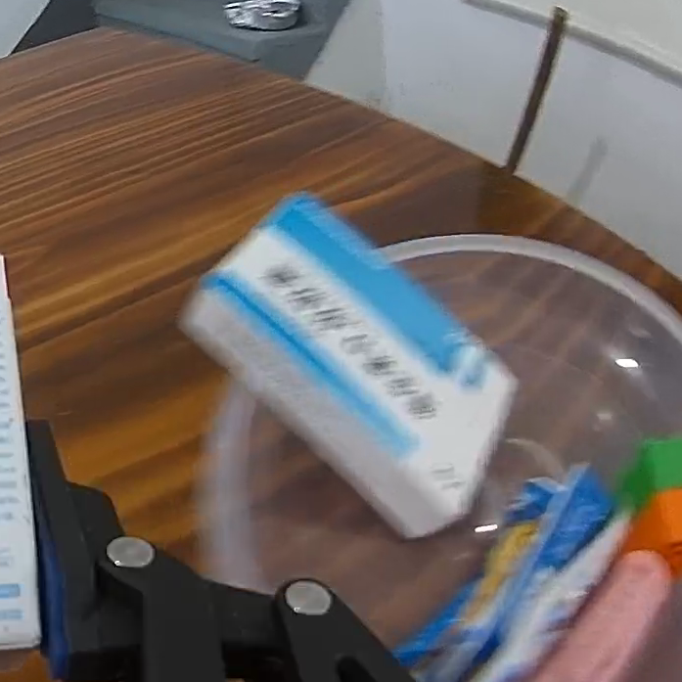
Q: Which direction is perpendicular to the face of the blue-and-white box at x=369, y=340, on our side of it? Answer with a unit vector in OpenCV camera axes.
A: (0.46, -0.50, -0.73)
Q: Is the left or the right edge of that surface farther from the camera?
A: right
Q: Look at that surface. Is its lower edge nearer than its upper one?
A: yes
